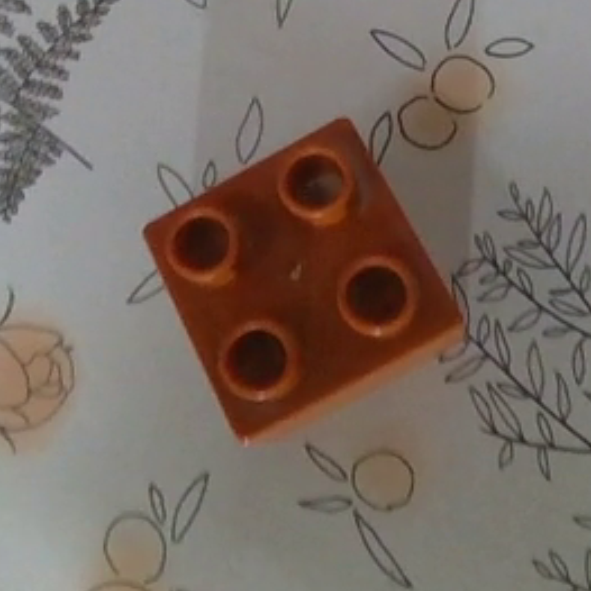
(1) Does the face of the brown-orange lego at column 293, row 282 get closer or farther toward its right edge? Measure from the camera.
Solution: closer
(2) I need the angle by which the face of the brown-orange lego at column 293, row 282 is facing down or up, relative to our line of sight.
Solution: up by 7°
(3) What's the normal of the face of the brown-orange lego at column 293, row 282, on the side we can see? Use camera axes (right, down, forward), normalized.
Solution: (-0.21, -0.11, -0.97)
